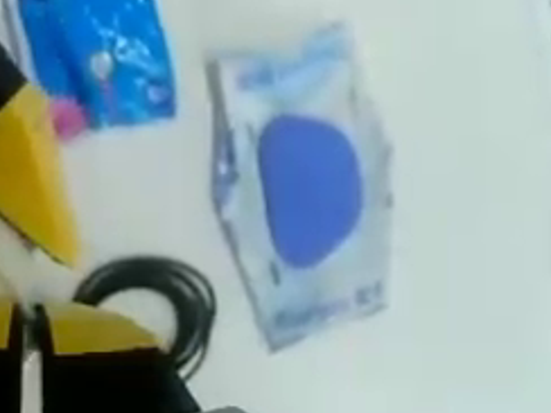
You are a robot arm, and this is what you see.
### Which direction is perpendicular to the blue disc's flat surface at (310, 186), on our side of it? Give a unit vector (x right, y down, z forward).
(0.19, 0.21, -0.96)

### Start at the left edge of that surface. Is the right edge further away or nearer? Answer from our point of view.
further away

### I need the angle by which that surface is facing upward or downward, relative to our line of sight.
10° down

